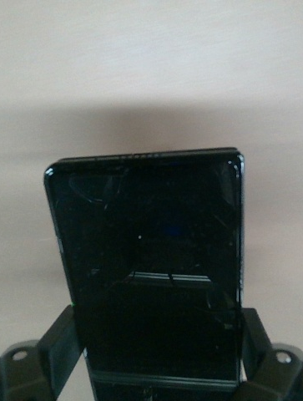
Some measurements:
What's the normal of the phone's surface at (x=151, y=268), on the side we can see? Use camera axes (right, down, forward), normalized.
[-0.16, 0.30, -0.94]

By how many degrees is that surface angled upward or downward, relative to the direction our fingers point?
11° down

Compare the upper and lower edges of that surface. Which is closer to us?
upper

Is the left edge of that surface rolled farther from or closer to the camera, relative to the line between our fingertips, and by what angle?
4° farther

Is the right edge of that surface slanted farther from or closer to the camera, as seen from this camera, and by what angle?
10° closer

